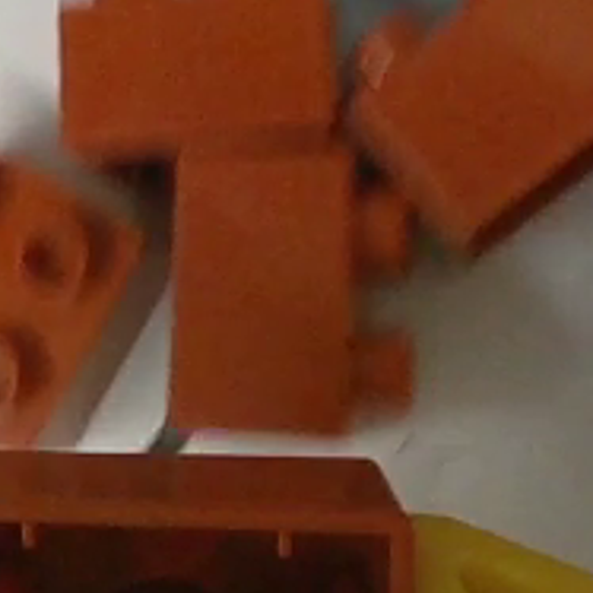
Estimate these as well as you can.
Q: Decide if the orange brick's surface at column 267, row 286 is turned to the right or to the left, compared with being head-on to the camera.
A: To the left.
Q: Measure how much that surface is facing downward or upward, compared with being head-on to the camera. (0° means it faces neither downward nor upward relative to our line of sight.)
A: 1° upward.
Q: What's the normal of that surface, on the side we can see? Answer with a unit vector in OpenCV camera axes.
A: x=-0.13, y=-0.01, z=-0.99
